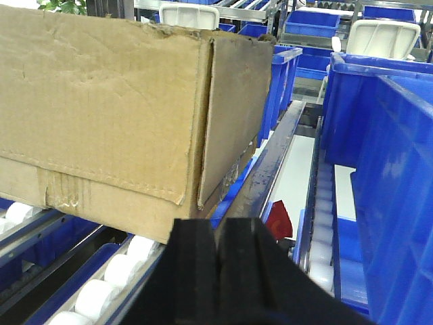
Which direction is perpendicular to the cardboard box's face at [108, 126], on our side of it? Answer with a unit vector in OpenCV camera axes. (-0.32, 0.36, -0.88)
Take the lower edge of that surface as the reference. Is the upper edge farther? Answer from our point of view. No.
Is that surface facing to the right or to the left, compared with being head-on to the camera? Left.
